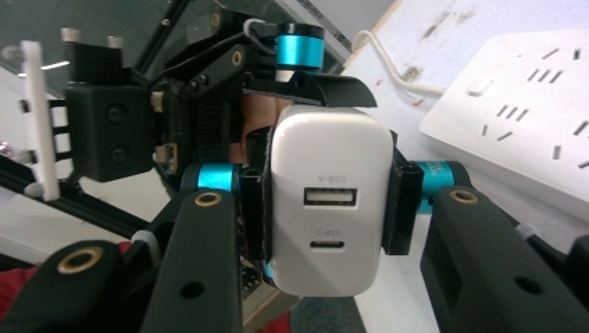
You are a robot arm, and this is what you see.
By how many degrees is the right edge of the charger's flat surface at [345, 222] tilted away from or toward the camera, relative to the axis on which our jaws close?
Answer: away by 1°
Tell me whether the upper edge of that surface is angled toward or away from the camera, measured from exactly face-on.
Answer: toward
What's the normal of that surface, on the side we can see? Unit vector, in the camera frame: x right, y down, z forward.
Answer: [0.02, 0.26, -0.96]
